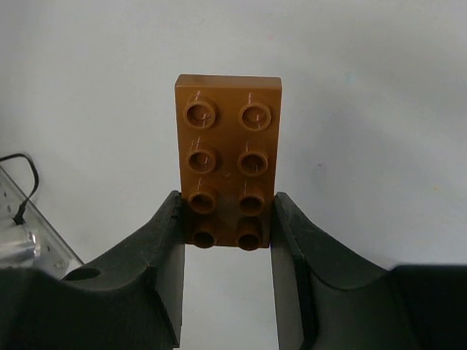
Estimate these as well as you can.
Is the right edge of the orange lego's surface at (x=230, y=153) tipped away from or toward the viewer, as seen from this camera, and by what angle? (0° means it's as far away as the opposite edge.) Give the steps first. Normal (right, down, forward): x=-0.03, y=0.55, z=-0.83
Result: 3 deg toward the viewer.
